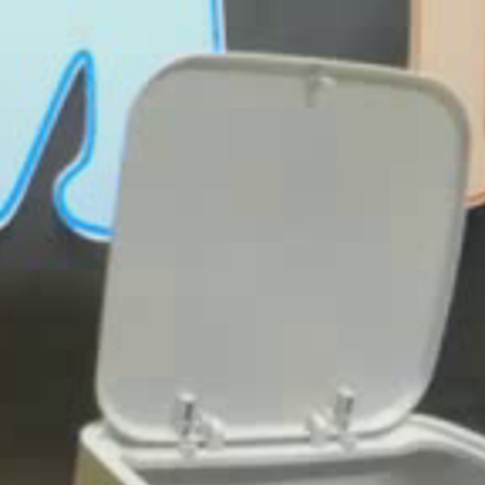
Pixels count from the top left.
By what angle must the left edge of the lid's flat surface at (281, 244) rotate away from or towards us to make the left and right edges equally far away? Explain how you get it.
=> Normal (right, down, forward): (0.44, 0.14, -0.88)
Result: Turn it away from us by 29°.
